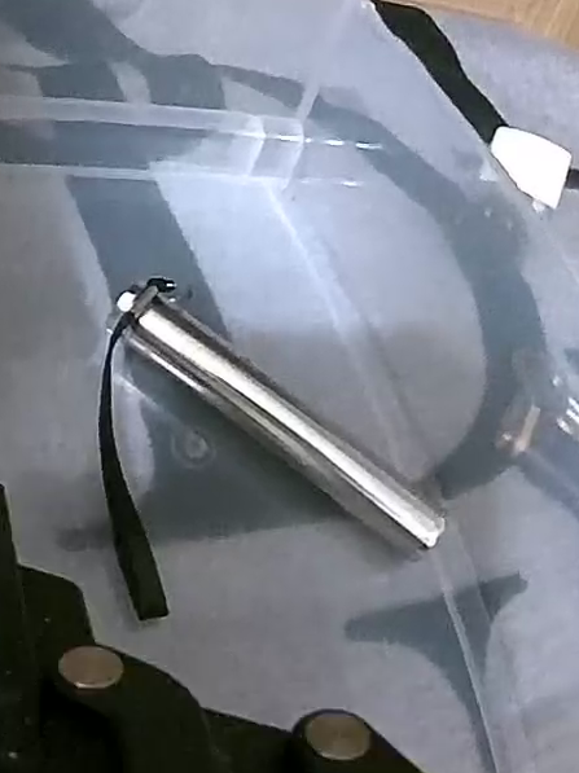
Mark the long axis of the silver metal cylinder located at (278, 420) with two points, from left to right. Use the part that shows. (116, 299) and (435, 544)
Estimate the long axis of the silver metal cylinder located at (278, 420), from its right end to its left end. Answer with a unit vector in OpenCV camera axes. (-0.80, -0.59, -0.08)
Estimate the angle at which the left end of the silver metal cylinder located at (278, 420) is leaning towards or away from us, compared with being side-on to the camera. 6° towards.
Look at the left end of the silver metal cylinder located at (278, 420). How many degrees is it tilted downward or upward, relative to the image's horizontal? 38° up.
